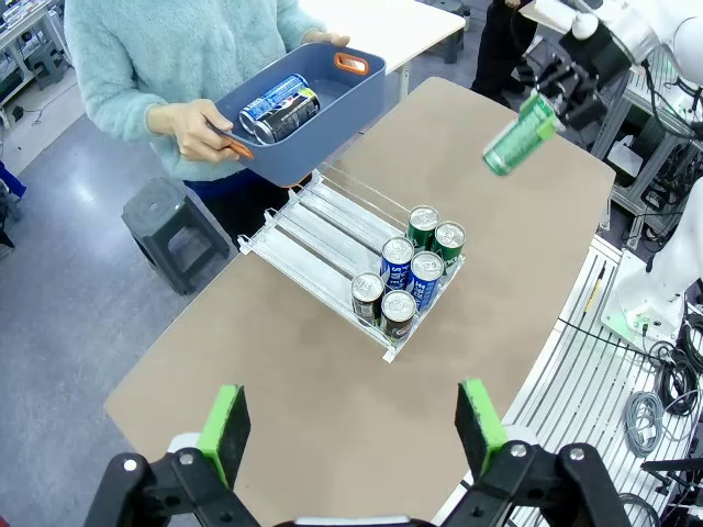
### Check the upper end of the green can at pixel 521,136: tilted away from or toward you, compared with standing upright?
away from me

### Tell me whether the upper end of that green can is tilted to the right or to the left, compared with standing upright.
to the right

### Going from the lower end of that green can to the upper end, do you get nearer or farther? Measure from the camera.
nearer

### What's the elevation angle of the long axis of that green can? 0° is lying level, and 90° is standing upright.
59°

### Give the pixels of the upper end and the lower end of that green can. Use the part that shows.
551,103 and 491,169

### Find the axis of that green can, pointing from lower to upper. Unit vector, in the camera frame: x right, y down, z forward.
x=0.45, y=-0.55, z=-0.70

